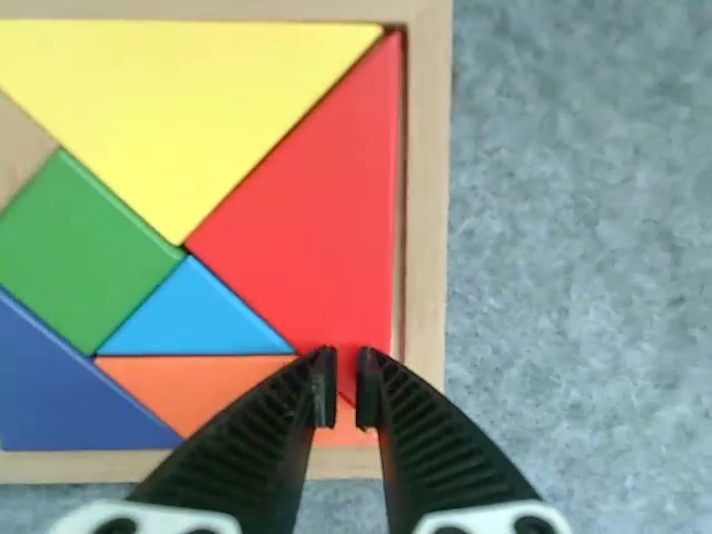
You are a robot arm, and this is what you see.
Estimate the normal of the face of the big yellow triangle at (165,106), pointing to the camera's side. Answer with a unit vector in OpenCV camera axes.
(0.01, 0.16, -0.99)
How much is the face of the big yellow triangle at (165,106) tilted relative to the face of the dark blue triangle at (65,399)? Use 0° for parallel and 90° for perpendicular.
6°
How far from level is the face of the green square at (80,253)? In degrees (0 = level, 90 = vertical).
1°
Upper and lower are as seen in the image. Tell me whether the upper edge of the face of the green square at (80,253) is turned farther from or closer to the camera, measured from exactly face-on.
Closer to the camera
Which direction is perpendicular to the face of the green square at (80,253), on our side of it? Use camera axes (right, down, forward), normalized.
(0.02, 0.20, -0.98)
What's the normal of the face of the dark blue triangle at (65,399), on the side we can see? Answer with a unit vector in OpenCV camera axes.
(-0.02, 0.26, -0.97)
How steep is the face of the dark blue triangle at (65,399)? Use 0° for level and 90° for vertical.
3°
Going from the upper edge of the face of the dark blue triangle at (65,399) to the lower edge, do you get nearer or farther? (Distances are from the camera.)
Farther
